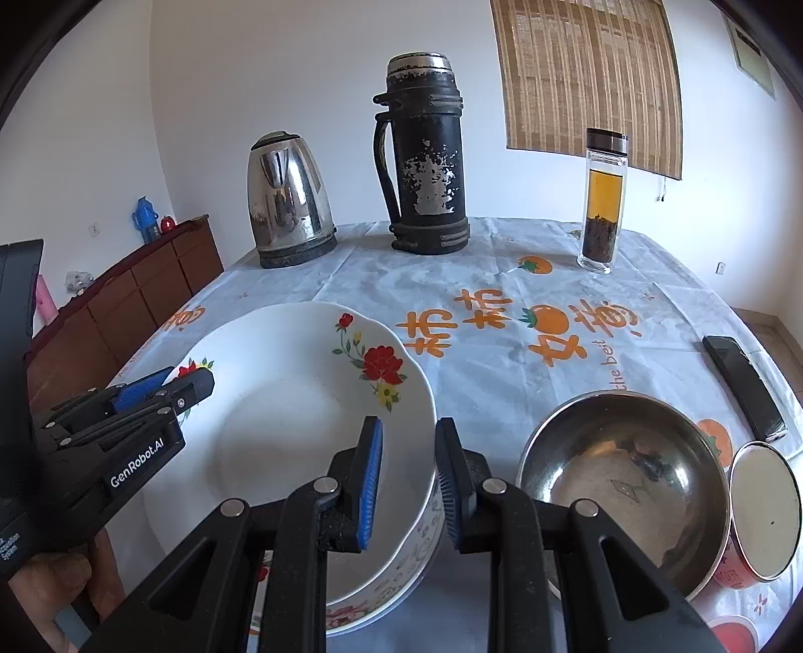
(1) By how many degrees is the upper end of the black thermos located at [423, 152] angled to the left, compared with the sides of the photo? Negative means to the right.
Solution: 2
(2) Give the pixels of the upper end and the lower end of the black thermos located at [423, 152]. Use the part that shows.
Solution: [418, 52] and [425, 255]
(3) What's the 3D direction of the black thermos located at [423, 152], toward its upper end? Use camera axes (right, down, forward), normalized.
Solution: x=-0.05, y=-0.81, z=-0.58
